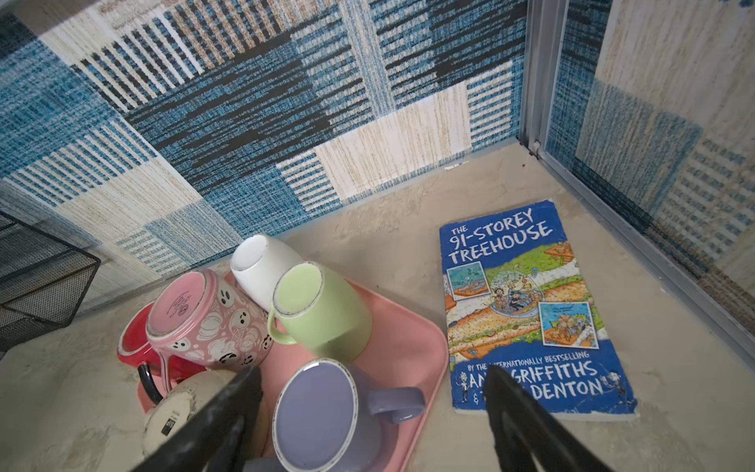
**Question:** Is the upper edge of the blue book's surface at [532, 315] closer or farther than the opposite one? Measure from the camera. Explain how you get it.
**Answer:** Normal (right, down, forward): (-0.41, -0.59, -0.69)
Result: farther

